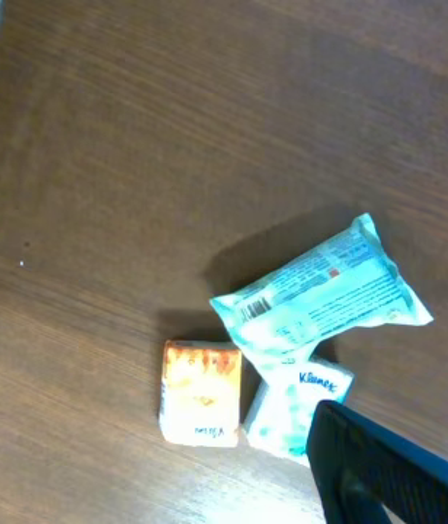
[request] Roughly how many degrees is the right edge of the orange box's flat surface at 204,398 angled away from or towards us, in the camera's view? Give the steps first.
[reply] Normal (right, down, forward): x=0.17, y=0.11, z=-0.98
Result: Away from us by 7 degrees
